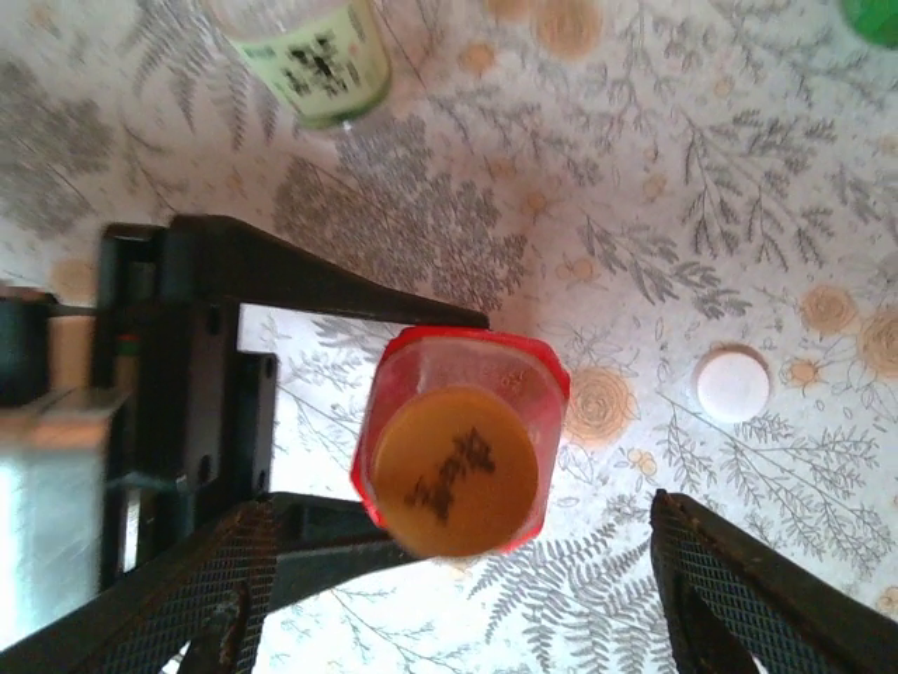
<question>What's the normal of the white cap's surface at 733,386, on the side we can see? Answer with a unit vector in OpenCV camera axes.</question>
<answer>[-0.06, -0.02, -1.00]</answer>
